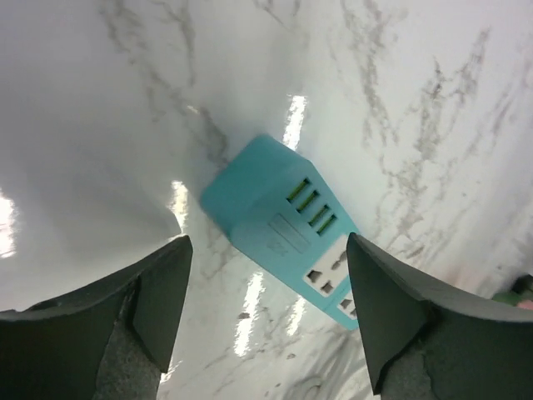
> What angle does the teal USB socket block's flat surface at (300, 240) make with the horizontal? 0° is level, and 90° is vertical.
1 degree
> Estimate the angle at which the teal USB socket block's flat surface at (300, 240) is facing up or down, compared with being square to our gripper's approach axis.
up by 19 degrees
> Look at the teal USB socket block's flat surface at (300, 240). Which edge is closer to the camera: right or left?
left
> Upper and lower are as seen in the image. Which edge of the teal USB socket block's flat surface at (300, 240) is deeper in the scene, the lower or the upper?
lower
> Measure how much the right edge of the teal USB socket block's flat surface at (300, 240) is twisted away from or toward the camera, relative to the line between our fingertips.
away by 31 degrees
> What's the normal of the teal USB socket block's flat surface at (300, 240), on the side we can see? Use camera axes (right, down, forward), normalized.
(0.50, 0.44, -0.74)
